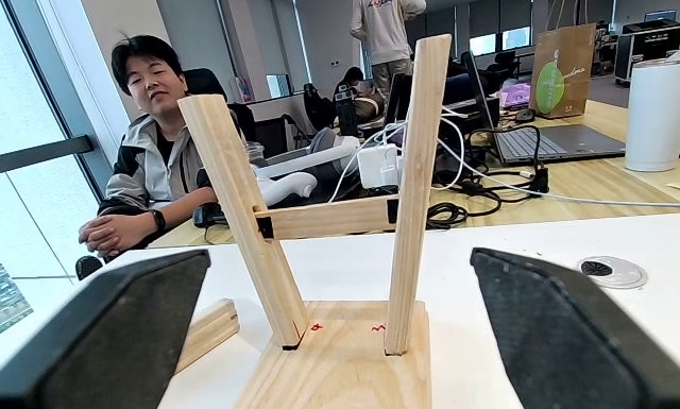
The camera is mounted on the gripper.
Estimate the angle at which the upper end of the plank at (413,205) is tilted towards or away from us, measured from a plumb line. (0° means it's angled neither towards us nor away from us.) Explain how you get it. Ends: upper (436,34); lower (394,355)
Axis, lower to upper (right, down, forward): [0.05, -0.97, -0.22]
Up: [-0.18, -0.93, -0.32]
Result: away by 8 degrees
